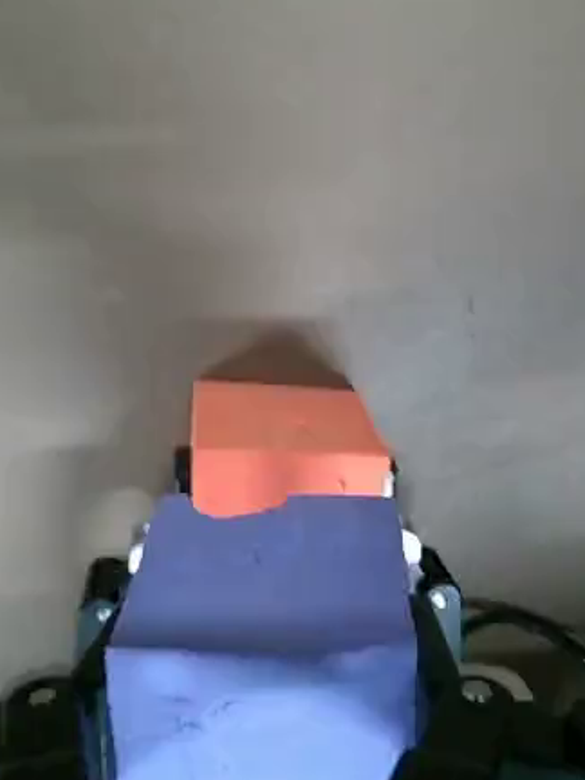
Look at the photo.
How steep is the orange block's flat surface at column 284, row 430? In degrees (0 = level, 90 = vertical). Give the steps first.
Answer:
Normal (right, down, forward): (0.08, -0.97, -0.24)
Up: (0.10, 0.34, -0.94)
Result: 85 deg.
